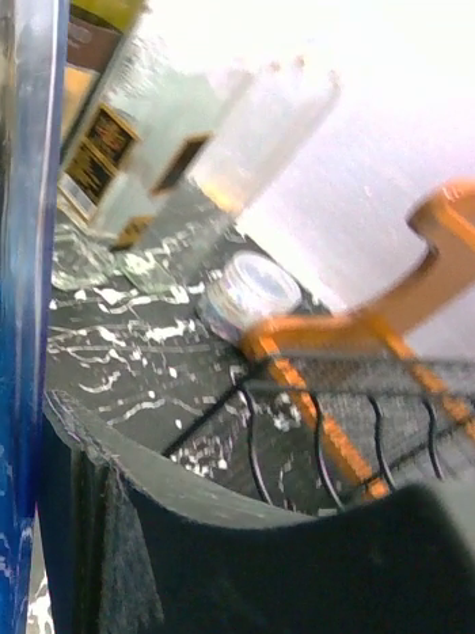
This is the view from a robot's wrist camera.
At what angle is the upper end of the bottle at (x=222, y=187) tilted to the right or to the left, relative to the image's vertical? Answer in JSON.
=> {"direction": "right", "degrees": 37}
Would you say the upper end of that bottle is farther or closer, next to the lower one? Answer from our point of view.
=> closer
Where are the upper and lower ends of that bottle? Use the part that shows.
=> (x=317, y=62) and (x=143, y=291)
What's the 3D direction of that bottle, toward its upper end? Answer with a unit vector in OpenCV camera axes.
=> x=0.56, y=-0.63, z=-0.54
